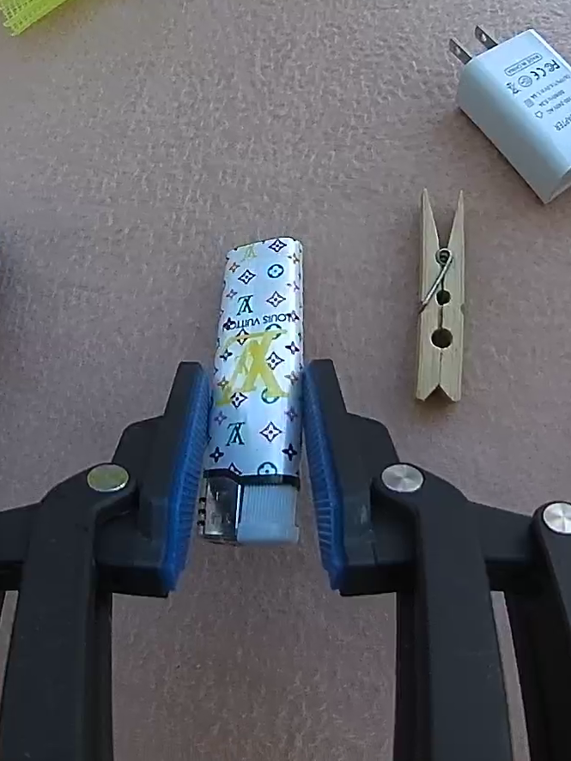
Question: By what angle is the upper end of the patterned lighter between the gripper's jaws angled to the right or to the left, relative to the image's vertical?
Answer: Right by 2°.

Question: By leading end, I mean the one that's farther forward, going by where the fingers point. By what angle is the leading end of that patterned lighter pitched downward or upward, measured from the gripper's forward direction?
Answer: Up by 44°.

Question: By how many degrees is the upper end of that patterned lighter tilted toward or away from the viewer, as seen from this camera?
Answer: Away by 17°.

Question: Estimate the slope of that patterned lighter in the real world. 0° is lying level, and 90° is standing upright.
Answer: 9°.

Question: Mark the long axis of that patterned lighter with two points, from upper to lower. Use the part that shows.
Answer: (263, 236) and (250, 544)

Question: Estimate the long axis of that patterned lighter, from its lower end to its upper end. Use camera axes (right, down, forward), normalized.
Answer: (0.02, -0.96, 0.29)

